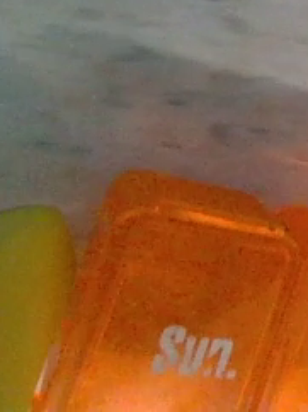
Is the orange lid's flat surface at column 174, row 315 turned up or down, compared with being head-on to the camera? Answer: Down
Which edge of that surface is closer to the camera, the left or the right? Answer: Left
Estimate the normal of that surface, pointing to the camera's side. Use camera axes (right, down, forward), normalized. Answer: x=0.10, y=0.31, z=-0.94
